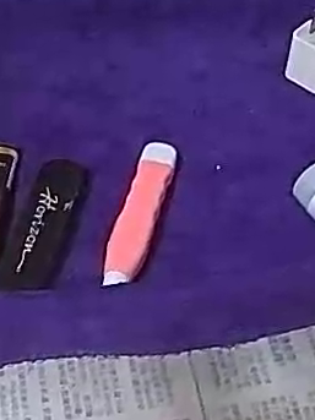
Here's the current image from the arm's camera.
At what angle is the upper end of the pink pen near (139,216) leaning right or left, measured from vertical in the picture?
Right by 20°

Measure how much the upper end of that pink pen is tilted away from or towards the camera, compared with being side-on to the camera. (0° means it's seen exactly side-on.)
Away by 36°

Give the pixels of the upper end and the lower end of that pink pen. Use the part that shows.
(165,142) and (111,289)

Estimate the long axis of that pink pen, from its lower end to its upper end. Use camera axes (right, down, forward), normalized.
[0.26, -0.76, 0.60]

